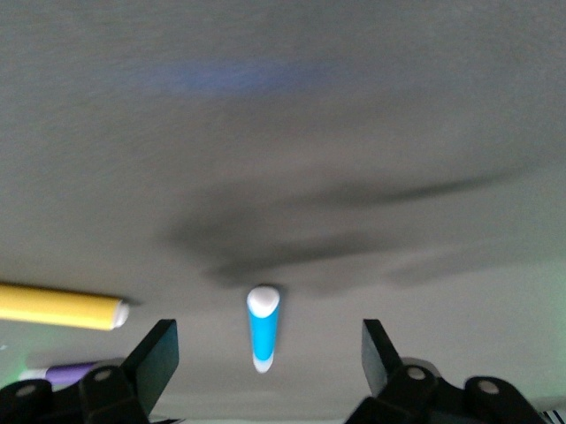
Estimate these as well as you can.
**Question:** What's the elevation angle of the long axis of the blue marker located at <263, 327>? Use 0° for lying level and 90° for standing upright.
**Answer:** 2°

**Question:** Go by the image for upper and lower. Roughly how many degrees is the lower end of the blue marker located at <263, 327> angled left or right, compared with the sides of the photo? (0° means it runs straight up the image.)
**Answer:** 0°

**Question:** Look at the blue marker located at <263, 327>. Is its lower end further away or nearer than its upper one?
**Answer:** Further away

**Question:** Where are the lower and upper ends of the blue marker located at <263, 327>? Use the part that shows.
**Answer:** <263, 373> and <263, 285>

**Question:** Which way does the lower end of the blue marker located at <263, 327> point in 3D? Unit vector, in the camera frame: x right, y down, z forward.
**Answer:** (-0.05, 0.63, 0.78)

